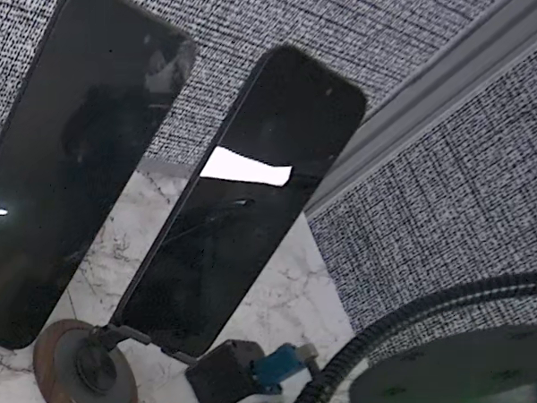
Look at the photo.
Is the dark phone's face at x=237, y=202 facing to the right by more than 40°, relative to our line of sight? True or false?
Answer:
False.
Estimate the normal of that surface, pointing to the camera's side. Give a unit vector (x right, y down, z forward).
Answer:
(0.54, 0.16, -0.82)
